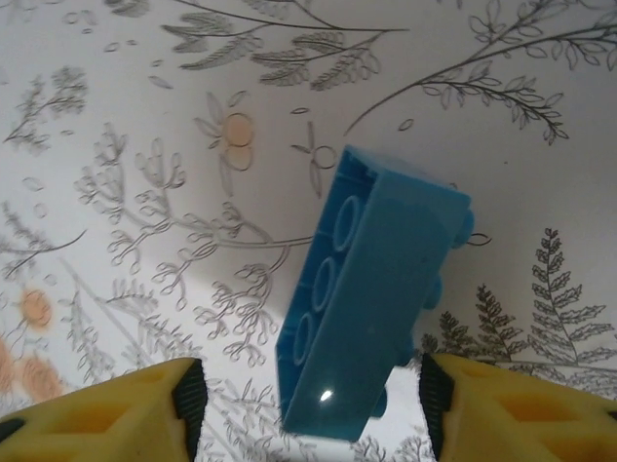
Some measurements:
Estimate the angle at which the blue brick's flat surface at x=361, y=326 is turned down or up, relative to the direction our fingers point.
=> 6° up
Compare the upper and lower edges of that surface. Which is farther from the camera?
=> the lower edge
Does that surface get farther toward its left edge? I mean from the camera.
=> no
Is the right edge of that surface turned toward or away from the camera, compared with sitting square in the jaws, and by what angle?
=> 4° away from the camera
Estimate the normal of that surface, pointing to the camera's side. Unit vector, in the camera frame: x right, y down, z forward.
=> x=0.08, y=0.34, z=-0.94
